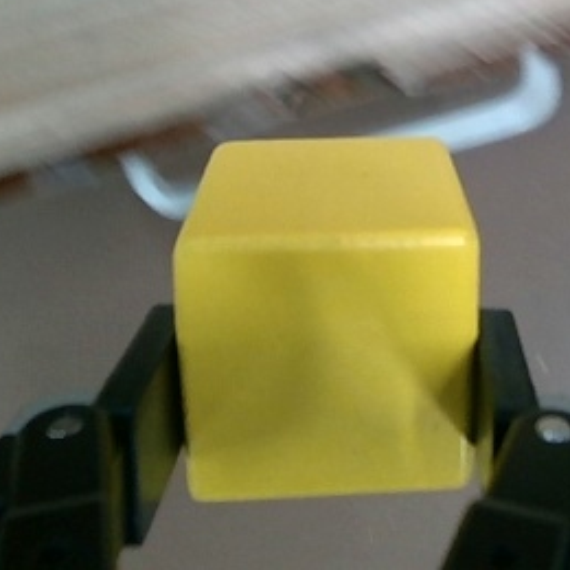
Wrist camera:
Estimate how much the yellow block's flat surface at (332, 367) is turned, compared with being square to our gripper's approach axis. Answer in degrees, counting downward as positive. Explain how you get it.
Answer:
Normal (right, down, forward): x=-0.07, y=0.43, z=-0.90
Fingers: x=0.11, y=-0.38, z=0.92
Result: 3
